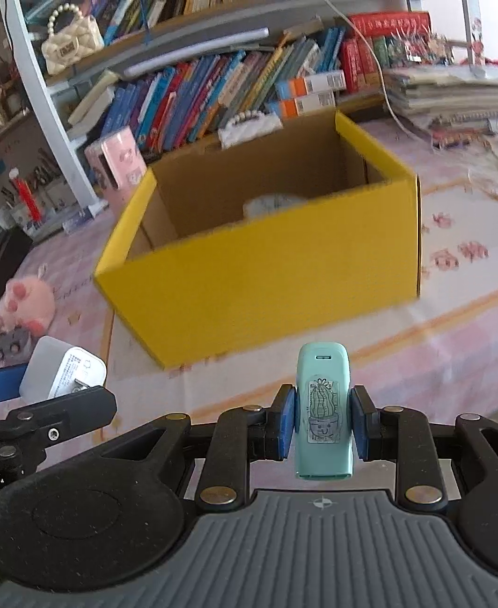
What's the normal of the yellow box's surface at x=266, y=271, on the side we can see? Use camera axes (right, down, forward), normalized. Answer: [0.08, 0.68, -0.73]
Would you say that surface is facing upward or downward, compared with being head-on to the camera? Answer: down
